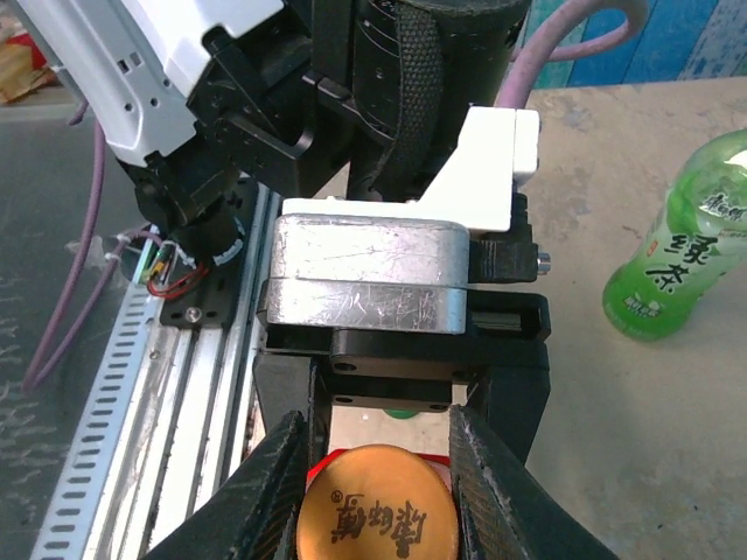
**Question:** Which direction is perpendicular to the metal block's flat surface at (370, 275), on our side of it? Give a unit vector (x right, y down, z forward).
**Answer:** x=-0.06, y=-0.10, z=-0.99

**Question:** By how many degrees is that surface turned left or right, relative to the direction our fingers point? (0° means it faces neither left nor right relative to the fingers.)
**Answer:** 2° left

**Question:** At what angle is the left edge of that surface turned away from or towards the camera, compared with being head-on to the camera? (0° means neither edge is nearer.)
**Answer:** 4° away from the camera

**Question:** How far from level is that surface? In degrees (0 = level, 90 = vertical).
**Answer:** 29°

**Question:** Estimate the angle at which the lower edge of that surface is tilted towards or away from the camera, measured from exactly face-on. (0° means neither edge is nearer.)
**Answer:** 6° towards the camera

